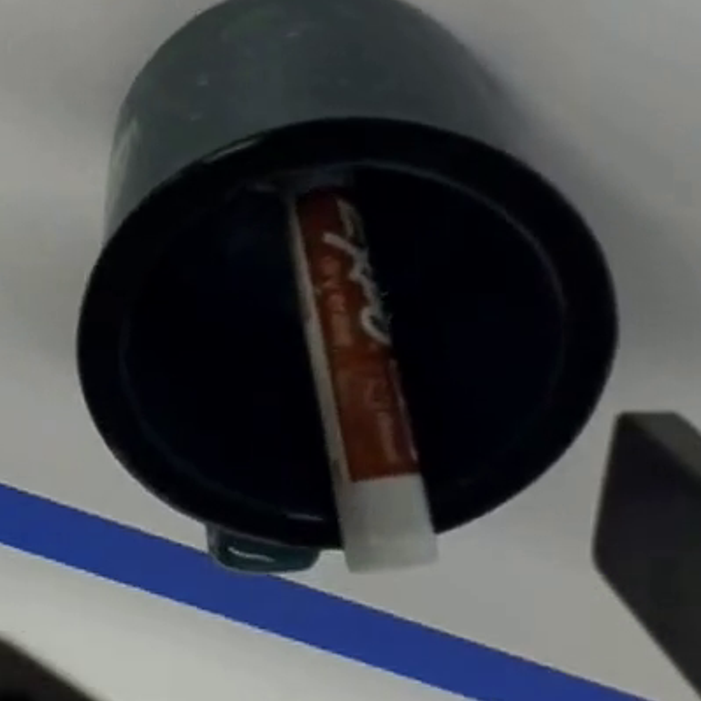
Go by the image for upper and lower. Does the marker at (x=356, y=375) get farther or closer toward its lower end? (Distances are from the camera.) Closer.
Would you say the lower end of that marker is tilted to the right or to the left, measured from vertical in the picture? Right.
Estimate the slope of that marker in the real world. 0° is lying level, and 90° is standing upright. 49°.
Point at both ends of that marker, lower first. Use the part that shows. (x=394, y=567) and (x=320, y=189)
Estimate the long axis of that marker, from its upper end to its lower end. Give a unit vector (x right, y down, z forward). (0.18, 0.96, -0.23)
